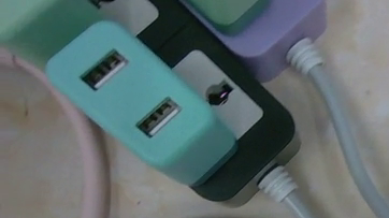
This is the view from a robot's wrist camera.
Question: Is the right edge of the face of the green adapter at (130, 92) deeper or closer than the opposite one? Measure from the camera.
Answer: Closer

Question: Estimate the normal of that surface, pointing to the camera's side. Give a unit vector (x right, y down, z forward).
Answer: [-0.19, -0.23, -0.96]

